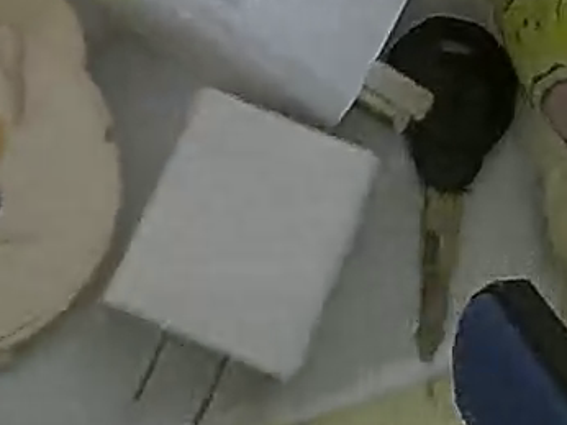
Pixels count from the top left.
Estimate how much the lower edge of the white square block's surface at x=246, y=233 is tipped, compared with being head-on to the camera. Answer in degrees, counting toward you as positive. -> 7
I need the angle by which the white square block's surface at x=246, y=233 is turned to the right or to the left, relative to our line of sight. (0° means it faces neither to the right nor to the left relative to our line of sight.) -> right by 3°
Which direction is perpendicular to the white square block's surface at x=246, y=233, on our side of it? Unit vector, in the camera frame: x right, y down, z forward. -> [0.08, -0.14, -0.99]
